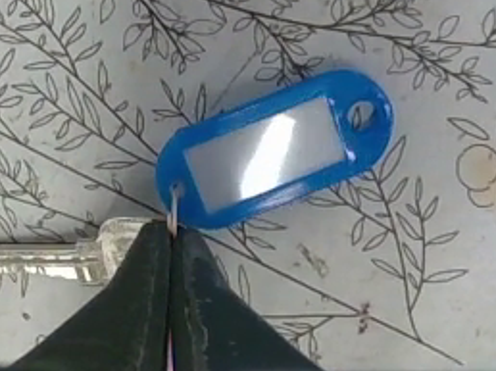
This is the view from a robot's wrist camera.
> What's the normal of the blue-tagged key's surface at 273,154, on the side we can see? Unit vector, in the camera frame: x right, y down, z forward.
x=0.00, y=0.26, z=-0.97
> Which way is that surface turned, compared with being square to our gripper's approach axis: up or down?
Up
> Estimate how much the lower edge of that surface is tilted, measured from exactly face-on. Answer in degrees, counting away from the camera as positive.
12
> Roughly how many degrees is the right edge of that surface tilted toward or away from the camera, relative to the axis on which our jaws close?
5 degrees toward
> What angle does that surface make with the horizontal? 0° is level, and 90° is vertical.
1 degree
